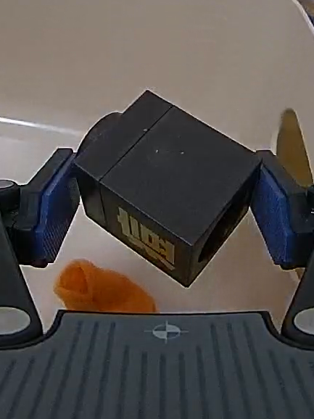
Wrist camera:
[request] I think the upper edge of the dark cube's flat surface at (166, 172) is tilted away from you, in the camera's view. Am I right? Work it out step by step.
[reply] Normal (right, down, forward): (-0.03, -0.46, -0.89)
Result: Yes
